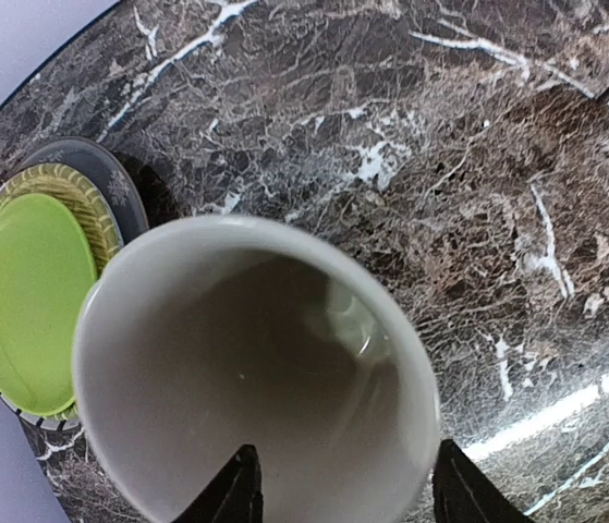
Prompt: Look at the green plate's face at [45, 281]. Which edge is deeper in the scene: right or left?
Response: left

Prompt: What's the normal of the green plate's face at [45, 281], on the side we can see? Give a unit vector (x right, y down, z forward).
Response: [-0.19, 0.00, -0.98]

